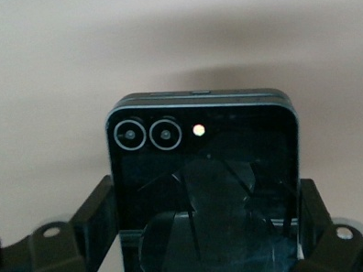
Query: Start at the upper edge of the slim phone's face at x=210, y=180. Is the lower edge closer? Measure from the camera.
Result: No.
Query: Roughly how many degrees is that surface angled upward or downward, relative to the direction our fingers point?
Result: Down by 5°.
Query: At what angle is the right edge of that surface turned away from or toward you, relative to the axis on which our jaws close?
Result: Toward by 1°.
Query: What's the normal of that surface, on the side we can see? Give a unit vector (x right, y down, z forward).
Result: (-0.14, 0.39, -0.91)
